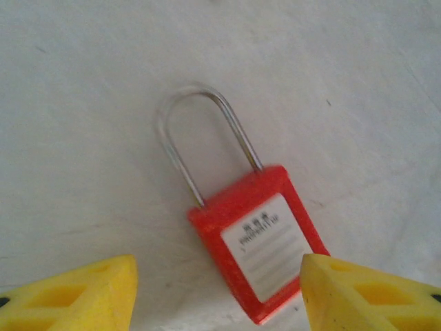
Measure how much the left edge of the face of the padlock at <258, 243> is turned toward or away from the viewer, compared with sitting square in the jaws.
Toward by 17 deg

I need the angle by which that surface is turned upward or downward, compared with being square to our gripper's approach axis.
Up by 26 deg

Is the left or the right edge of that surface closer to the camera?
Left

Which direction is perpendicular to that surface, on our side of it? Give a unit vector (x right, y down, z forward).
[0.30, -0.01, -0.95]

